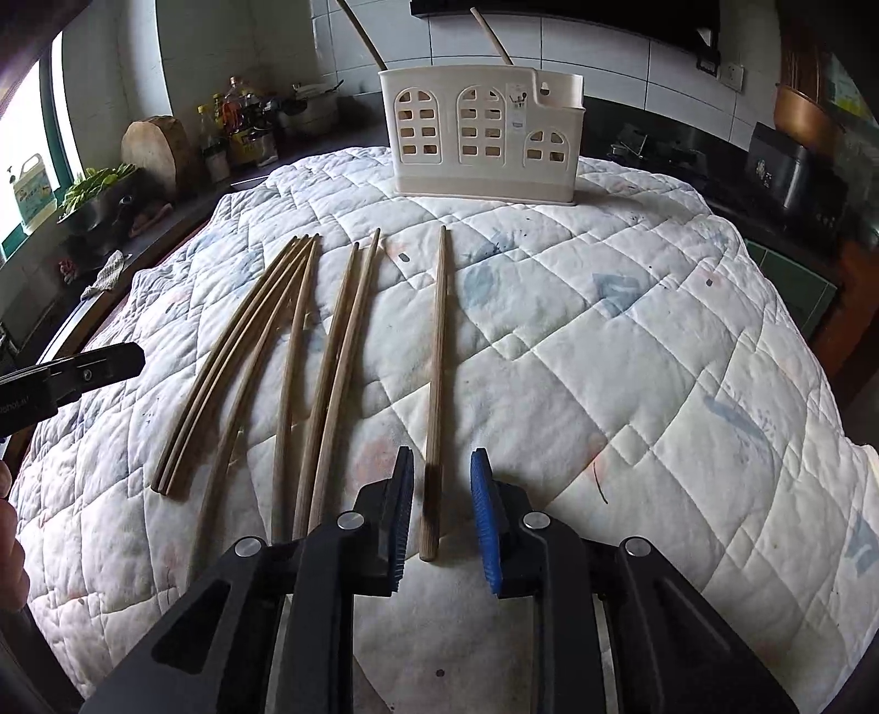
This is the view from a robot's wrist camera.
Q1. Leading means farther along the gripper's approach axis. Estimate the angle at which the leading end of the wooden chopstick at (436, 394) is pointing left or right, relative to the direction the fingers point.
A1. 2° right.

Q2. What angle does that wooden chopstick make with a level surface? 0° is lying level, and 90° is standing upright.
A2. 0°.

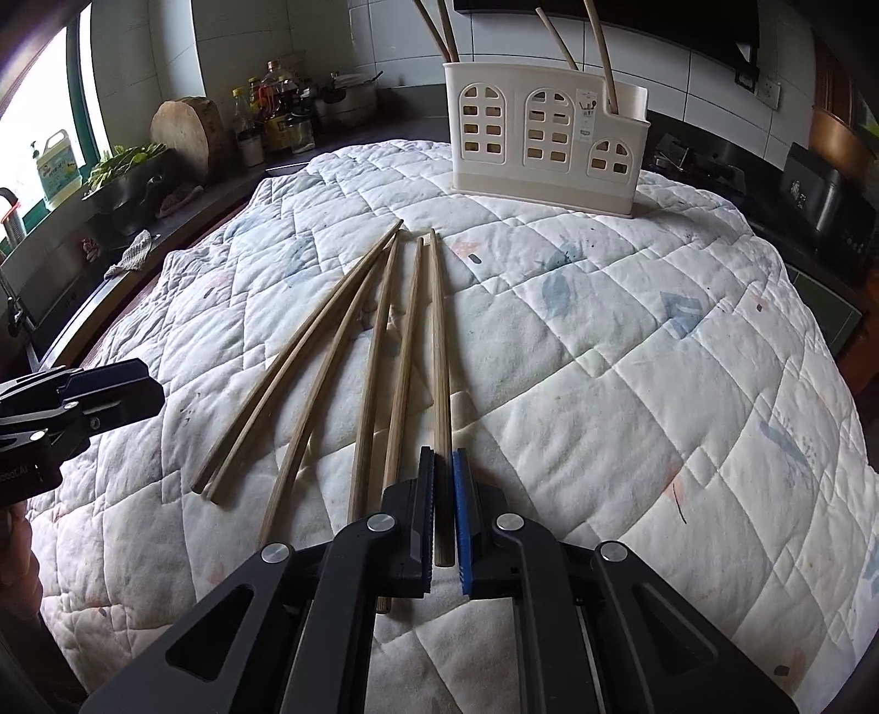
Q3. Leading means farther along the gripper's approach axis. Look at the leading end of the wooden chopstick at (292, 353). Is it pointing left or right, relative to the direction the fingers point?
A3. Right.

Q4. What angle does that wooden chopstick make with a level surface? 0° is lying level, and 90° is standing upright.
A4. 1°.

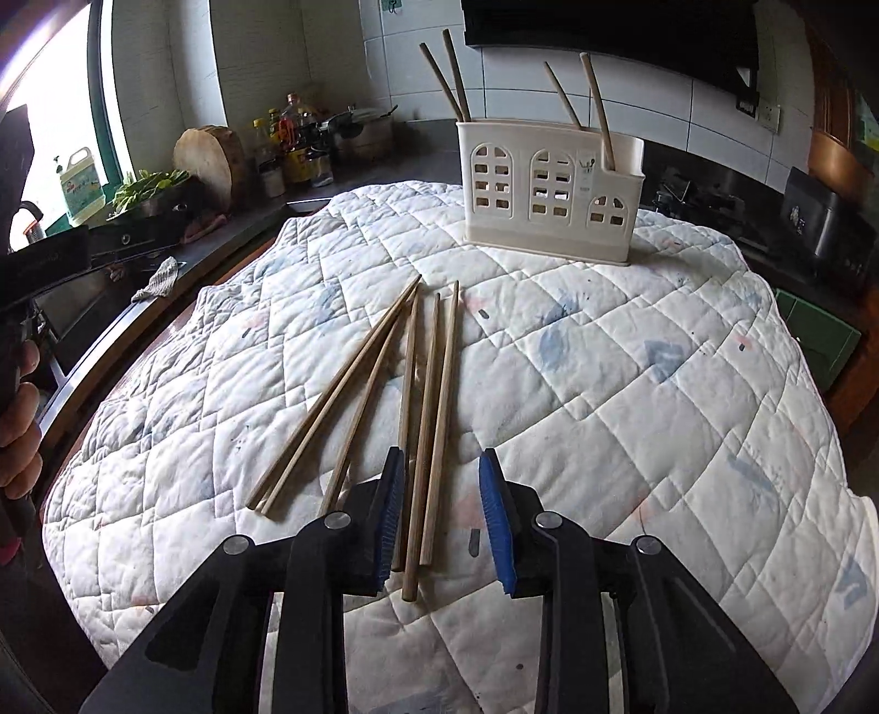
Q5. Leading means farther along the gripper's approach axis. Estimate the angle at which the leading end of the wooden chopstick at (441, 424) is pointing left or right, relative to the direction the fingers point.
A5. 6° right.

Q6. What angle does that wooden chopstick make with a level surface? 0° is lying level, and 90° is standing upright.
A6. 1°.

